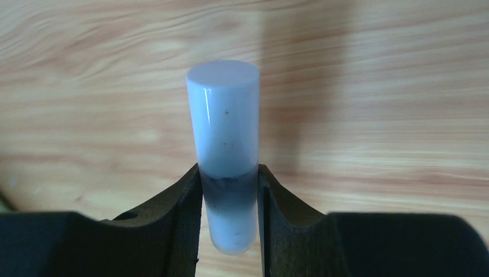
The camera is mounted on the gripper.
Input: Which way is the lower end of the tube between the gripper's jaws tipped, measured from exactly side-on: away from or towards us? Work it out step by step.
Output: Ends: lower (234, 254); upper (223, 60)
Axis, upper to lower (right, down, forward): [0.01, 0.85, 0.52]
Result: away from us
